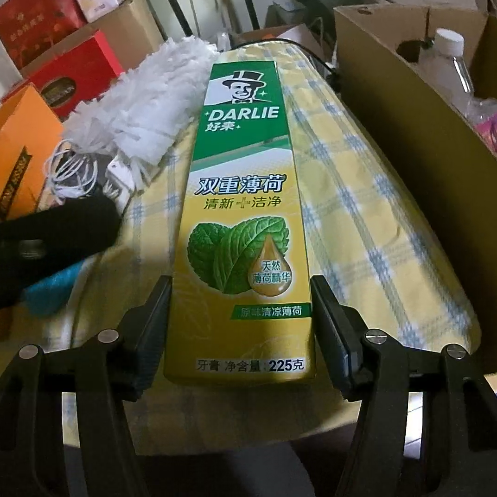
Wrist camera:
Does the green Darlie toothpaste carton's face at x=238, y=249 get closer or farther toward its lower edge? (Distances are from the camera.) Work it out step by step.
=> Normal (right, down, forward): (-0.06, -0.47, -0.88)
Result: closer
